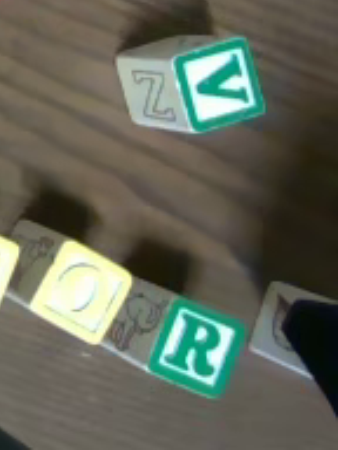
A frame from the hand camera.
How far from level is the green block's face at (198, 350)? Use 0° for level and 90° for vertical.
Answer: 0°.
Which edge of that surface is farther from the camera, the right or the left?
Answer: The right edge.
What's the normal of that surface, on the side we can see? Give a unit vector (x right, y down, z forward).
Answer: x=0.62, y=0.19, z=-0.76
